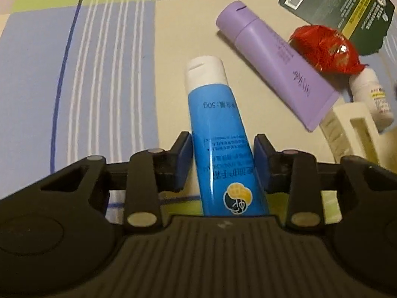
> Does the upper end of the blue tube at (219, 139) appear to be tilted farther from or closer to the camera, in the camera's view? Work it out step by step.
Ends: upper (201, 56); lower (238, 221)
Axis, lower to upper (right, down, forward): (-0.15, -0.90, 0.42)
Result: farther from the camera
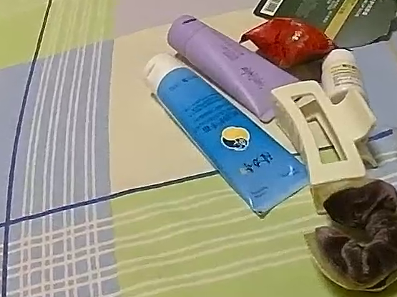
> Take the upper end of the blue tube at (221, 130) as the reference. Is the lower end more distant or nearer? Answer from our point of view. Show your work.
Ends: lower (291, 201); upper (151, 60)
Axis, upper to lower (right, down, forward): (0.61, 0.63, -0.48)
Result: nearer
